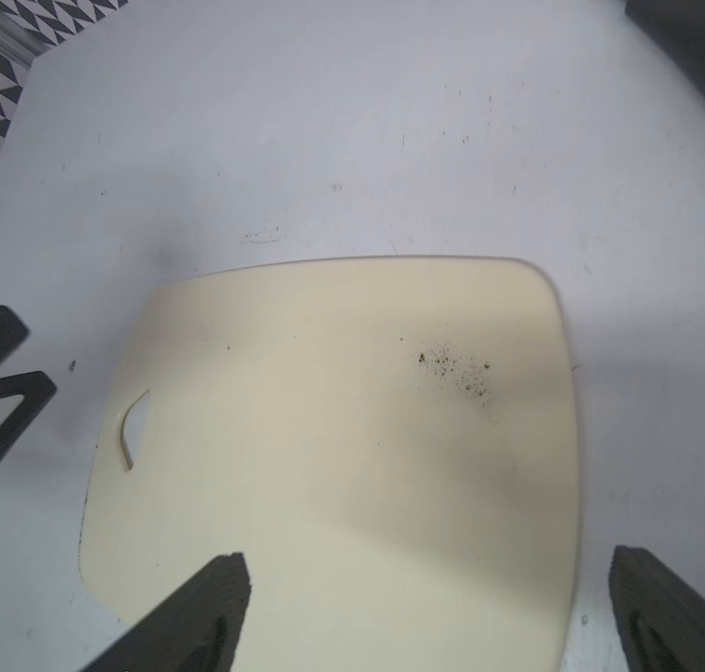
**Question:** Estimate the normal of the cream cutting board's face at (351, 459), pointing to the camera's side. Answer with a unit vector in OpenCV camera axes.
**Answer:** x=-0.49, y=-0.26, z=-0.83

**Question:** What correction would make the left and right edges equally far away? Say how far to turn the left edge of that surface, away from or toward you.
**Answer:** Turn it 29° toward me

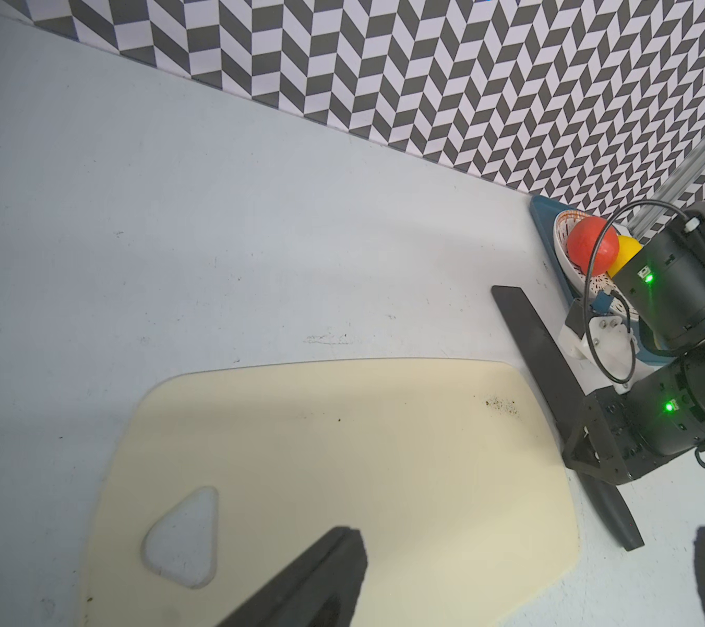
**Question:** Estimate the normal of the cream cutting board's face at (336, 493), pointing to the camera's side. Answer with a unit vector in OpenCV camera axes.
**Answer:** x=0.22, y=-0.58, z=-0.78

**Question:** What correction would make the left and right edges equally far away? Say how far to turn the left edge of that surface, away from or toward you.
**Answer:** Turn it 10° away from me

